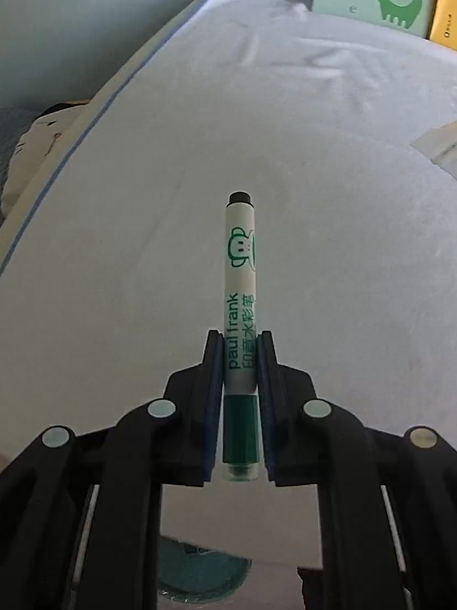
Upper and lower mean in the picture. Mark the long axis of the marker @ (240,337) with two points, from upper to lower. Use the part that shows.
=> (240,192) and (241,480)
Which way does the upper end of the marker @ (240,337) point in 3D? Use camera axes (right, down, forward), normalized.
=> (0.01, -0.94, 0.33)
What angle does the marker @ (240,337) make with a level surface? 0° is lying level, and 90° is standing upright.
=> 2 deg
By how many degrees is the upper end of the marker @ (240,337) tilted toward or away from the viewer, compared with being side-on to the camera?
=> 17 deg away
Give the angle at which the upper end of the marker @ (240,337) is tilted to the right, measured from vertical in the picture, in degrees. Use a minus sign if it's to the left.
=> 0
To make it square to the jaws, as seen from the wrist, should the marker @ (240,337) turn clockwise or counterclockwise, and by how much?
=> 0 deg
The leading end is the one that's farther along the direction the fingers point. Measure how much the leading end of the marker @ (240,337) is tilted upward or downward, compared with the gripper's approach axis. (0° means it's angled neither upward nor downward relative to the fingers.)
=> 49 deg up
